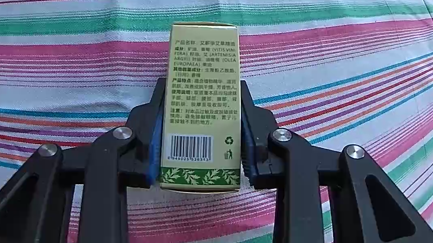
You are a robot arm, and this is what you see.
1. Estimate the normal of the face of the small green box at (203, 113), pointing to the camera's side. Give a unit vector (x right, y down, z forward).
x=0.08, y=-0.09, z=-0.99
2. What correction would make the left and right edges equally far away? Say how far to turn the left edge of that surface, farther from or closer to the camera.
turn it farther from the camera by 2°
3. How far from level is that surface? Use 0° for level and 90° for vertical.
9°
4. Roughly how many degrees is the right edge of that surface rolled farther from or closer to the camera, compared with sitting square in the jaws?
farther by 1°
